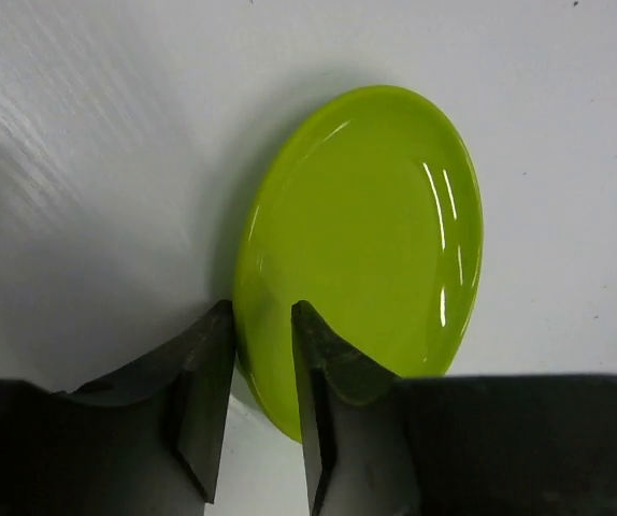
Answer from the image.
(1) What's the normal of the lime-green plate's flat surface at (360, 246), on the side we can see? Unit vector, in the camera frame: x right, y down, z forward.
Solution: [0.64, 0.15, -0.76]
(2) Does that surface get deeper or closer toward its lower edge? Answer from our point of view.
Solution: deeper
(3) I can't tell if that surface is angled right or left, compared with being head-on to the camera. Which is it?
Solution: right
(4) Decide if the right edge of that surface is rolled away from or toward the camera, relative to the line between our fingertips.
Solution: away
